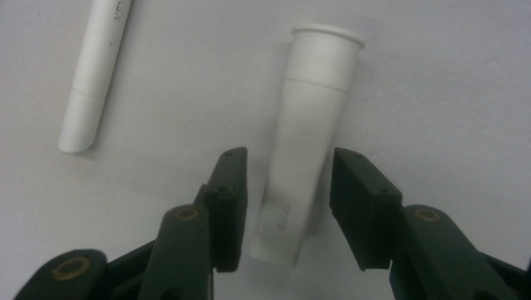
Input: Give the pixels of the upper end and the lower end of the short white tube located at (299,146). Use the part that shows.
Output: (327,25) and (272,263)
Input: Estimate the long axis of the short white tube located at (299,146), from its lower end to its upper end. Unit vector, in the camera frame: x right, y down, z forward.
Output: (0.20, -0.96, -0.20)
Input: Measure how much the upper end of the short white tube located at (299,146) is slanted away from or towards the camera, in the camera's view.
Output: 11° towards the camera.
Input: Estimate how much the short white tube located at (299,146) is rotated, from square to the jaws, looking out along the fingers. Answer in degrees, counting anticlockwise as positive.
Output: -11
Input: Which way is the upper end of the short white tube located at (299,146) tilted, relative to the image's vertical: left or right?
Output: Right.
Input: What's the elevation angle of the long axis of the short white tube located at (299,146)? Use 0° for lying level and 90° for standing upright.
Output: 1°.
